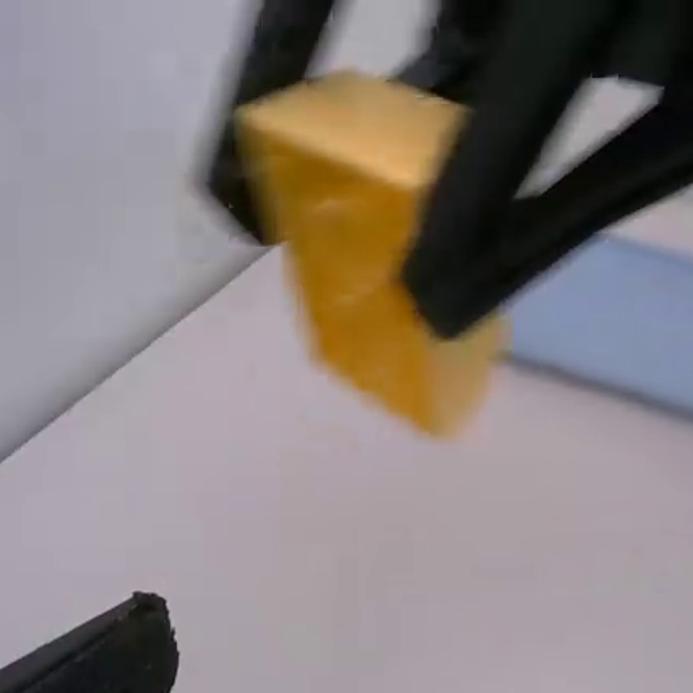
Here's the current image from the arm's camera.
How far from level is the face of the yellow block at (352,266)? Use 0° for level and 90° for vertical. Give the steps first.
Normal (right, down, forward): (-0.65, 0.54, -0.54)
Up: (0.02, -0.79, -0.61)
Result: 84 deg
